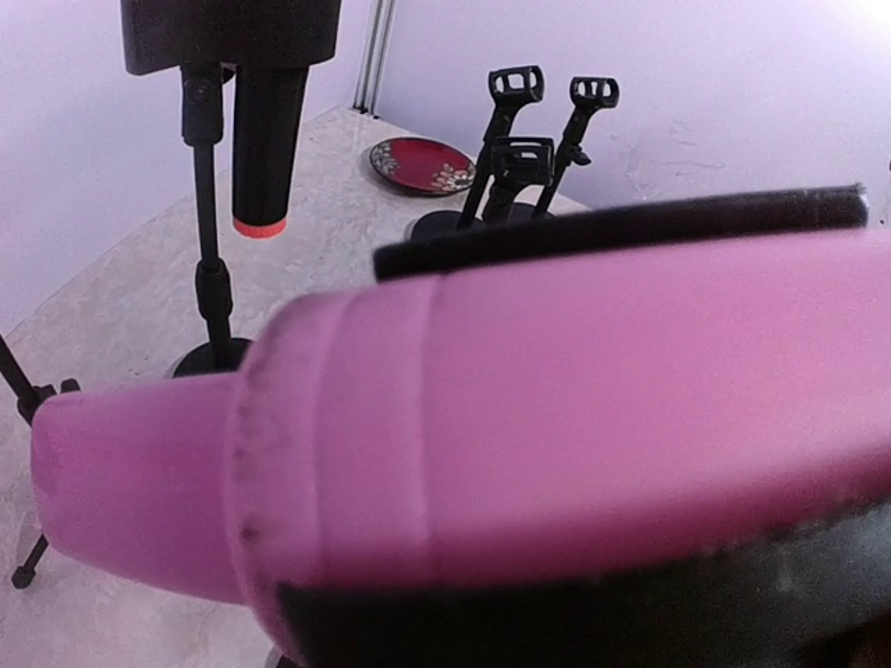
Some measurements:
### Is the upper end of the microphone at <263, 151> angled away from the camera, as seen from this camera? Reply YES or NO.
NO

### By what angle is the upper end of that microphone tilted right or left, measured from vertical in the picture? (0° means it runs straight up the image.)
4 deg right

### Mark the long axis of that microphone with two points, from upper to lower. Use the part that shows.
<271, 64> and <259, 238>

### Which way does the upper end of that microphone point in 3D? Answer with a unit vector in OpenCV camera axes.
[0.26, -0.67, -0.70]

